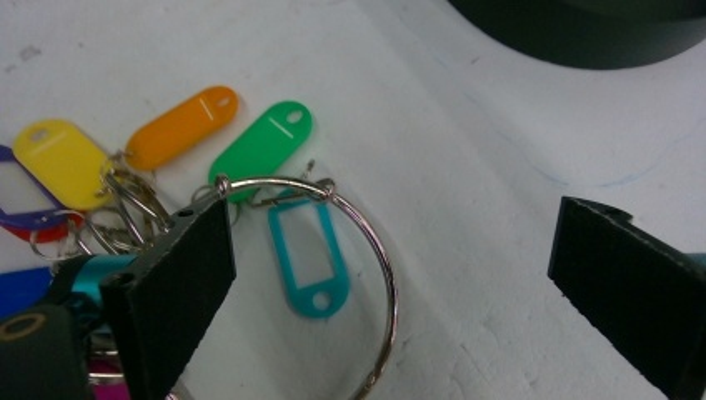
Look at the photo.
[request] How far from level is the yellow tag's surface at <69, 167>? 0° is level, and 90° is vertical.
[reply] 4°
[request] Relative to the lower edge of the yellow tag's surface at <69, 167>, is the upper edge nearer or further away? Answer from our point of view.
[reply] Further away
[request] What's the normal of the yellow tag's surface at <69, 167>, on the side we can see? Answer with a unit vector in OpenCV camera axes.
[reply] x=0.05, y=-0.28, z=-0.96
